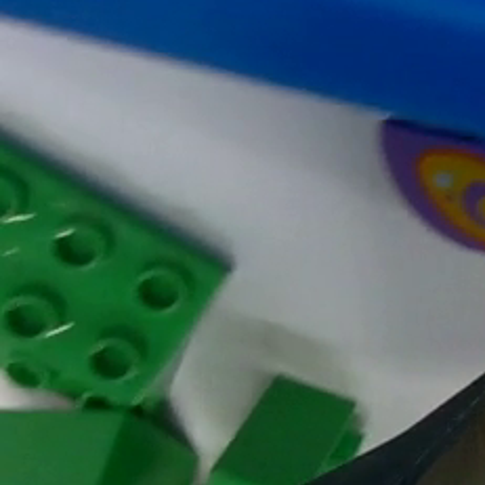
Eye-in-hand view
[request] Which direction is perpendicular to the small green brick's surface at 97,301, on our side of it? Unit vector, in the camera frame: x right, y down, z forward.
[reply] x=-0.24, y=0.15, z=-0.96
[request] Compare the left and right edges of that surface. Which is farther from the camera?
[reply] Left.
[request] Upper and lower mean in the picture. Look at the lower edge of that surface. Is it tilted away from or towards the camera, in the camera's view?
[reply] Away.
